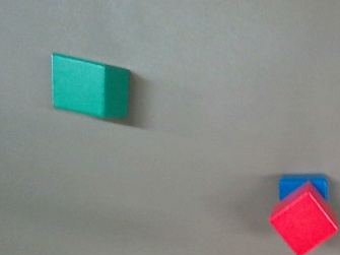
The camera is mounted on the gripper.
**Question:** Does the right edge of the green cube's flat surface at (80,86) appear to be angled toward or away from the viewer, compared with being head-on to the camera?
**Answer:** toward the viewer

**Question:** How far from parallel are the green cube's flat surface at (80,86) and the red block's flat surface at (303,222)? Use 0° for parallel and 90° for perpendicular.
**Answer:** 7°

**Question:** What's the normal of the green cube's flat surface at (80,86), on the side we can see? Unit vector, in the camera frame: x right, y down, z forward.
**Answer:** x=-0.30, y=0.04, z=-0.95

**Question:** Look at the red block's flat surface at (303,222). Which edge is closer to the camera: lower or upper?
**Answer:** the upper edge

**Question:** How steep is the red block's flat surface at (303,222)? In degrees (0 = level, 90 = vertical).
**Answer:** 5°

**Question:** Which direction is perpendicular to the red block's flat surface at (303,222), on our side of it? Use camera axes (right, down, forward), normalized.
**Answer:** x=-0.40, y=0.08, z=-0.91

